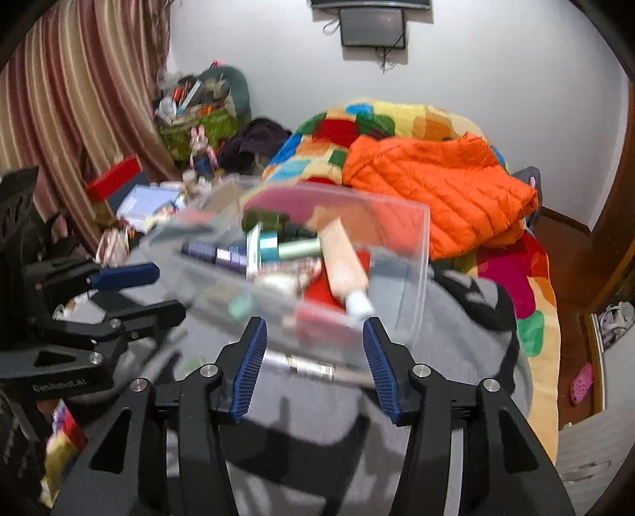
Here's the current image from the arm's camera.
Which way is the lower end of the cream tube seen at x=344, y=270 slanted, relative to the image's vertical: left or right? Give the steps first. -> Ends: lower x=359, y=320; upper x=329, y=221
Result: Right
